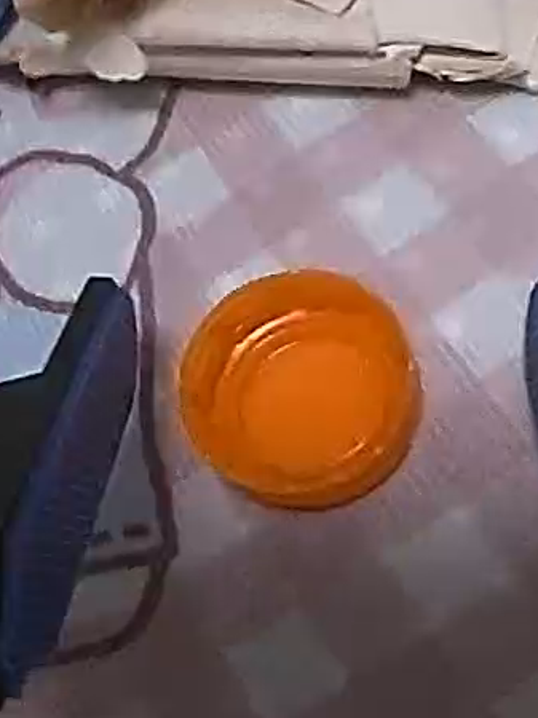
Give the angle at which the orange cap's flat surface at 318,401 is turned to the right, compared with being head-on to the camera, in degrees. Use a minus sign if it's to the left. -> -13
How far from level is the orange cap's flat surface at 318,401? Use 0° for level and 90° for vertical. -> 4°
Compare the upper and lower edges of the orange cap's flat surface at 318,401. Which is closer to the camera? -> the lower edge
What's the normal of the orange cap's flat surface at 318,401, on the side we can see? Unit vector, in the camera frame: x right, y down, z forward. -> (-0.26, -0.30, -0.92)
